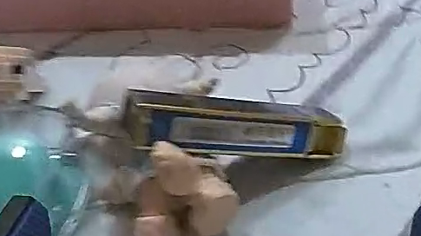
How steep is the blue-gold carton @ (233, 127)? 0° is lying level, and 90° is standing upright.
24 degrees
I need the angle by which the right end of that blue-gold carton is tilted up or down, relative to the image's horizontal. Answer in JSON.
{"direction": "down", "degrees": 7}
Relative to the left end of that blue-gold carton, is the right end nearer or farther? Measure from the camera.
farther
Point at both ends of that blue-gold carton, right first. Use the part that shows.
(345, 140) and (121, 112)
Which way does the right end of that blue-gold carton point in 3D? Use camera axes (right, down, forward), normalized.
x=0.92, y=0.12, z=0.36
